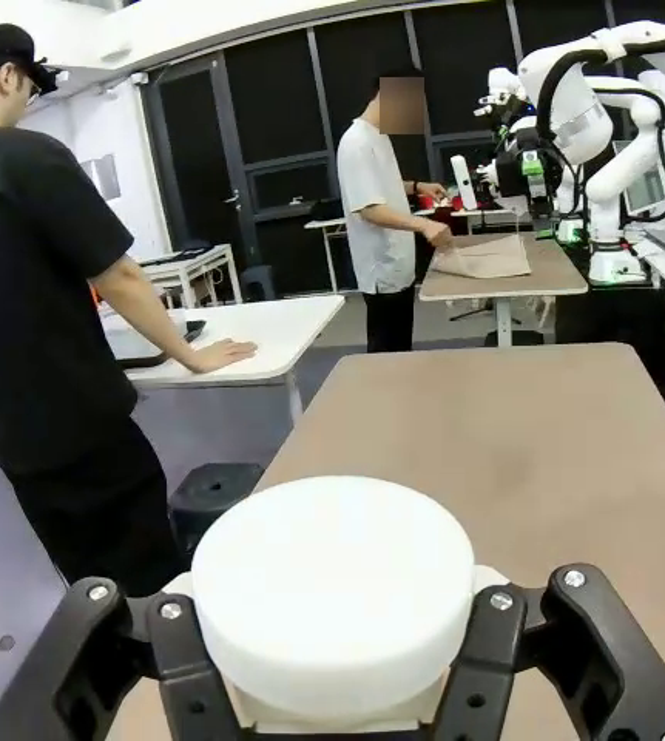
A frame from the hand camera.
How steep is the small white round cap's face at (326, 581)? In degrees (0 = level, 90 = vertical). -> 6 degrees
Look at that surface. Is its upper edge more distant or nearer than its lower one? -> More distant
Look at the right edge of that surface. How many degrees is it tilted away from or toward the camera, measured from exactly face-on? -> 7 degrees toward
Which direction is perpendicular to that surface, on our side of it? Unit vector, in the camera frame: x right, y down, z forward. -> (-0.08, -0.91, -0.41)
